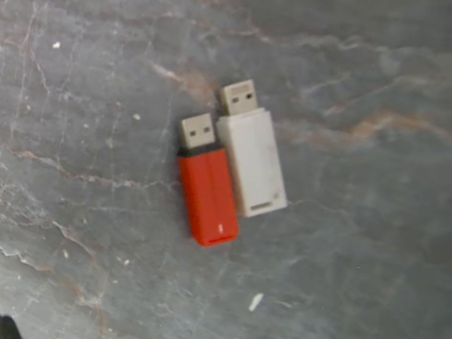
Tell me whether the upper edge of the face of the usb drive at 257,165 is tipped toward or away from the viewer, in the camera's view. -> Toward
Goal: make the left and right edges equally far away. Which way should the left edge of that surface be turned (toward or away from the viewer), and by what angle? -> Turn it away from the viewer by 39 degrees
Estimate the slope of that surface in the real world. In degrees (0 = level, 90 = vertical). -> 1 degree
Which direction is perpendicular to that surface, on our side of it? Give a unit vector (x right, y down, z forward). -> (0.59, 0.12, -0.80)
